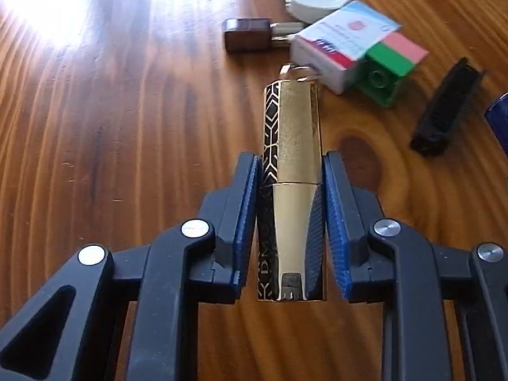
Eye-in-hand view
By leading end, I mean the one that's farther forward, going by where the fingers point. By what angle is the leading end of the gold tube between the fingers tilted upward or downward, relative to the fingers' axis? 39 degrees up.
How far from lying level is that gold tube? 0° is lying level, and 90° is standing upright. 10 degrees.
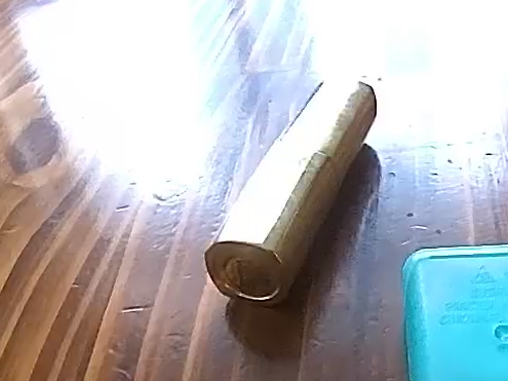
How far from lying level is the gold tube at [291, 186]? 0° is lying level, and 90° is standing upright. 2 degrees.
